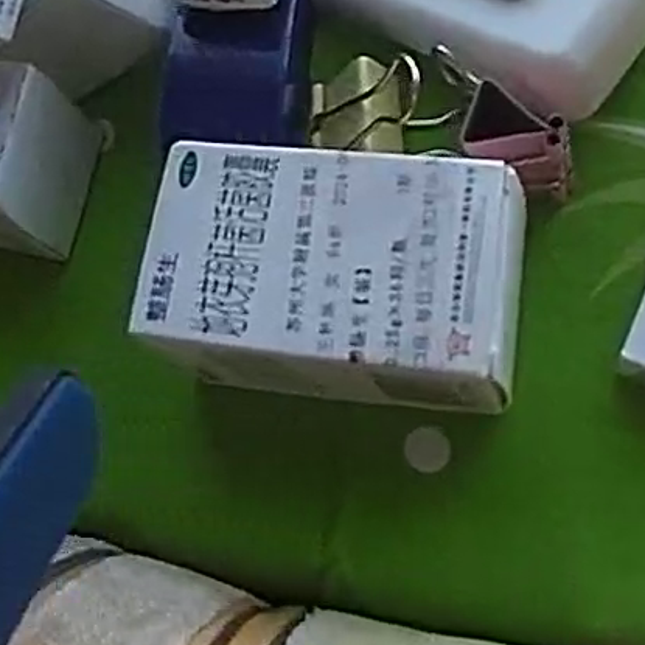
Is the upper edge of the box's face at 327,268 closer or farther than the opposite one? Farther
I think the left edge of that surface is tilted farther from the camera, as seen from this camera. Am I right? Yes
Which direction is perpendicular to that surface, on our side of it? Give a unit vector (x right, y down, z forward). x=-0.24, y=-0.25, z=-0.94
